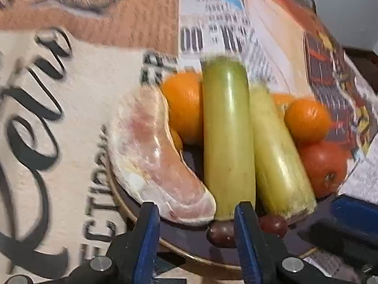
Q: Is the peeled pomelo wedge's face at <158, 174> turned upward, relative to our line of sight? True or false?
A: true
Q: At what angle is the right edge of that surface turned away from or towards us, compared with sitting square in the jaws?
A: away by 4°
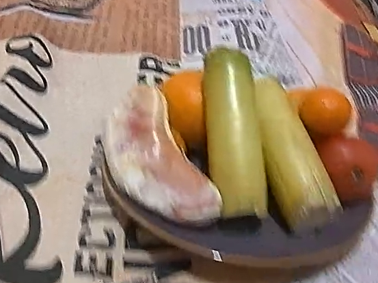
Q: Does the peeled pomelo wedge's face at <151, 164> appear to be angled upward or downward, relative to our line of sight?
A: up
